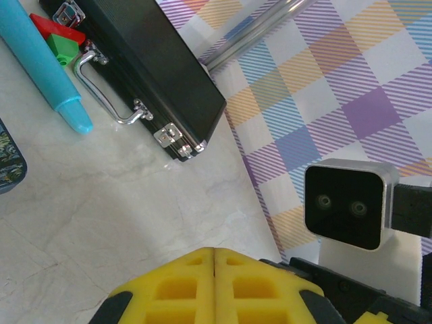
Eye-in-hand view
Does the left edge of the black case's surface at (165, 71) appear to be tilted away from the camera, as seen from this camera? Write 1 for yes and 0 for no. 0
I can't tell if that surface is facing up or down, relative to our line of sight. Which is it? up
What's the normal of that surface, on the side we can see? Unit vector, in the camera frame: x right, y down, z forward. [0.78, -0.41, -0.47]
